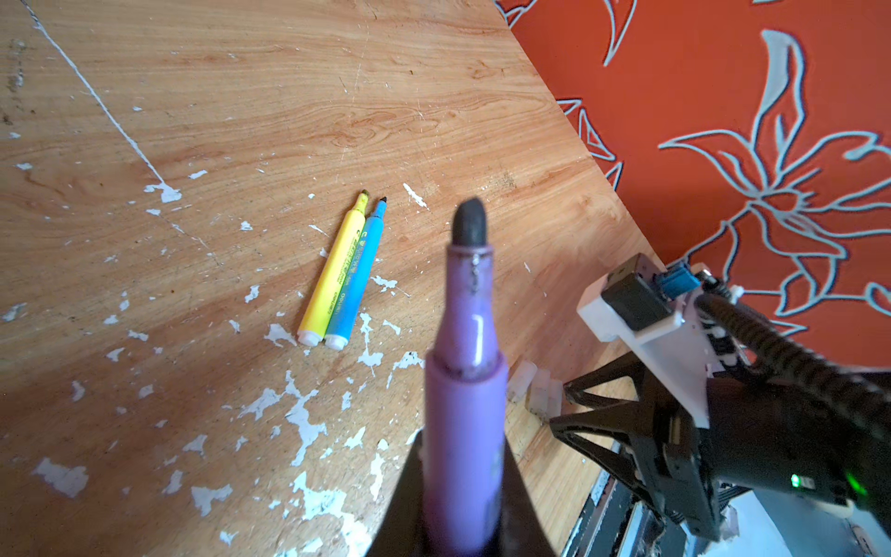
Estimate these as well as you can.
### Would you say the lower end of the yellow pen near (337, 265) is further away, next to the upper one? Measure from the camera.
no

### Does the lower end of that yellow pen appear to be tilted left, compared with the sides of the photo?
yes

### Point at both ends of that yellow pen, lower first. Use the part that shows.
(306, 345) and (366, 190)

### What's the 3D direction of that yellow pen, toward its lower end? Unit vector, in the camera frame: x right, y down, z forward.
x=-0.17, y=0.86, z=-0.49

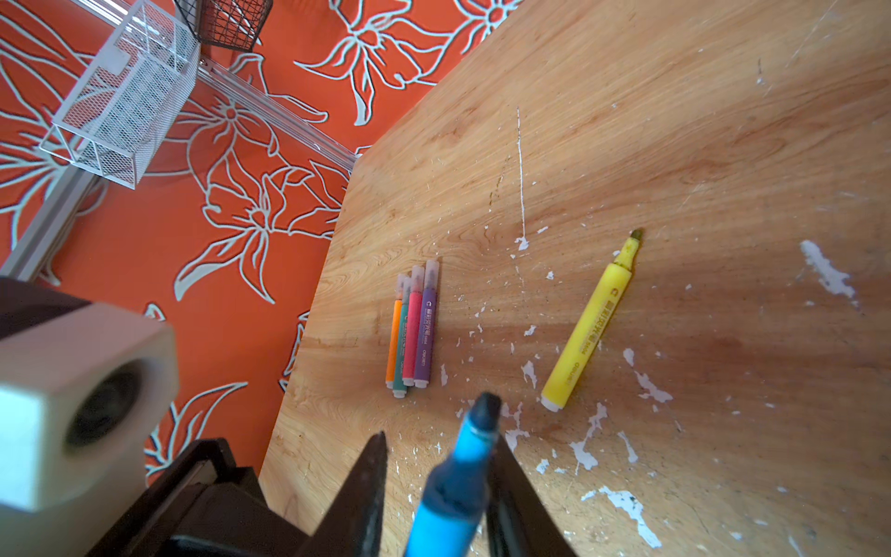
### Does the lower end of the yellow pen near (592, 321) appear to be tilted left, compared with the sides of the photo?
yes

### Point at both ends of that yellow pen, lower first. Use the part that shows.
(547, 408) and (641, 229)

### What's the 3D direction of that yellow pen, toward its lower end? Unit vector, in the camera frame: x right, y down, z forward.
x=-0.47, y=0.88, z=0.05

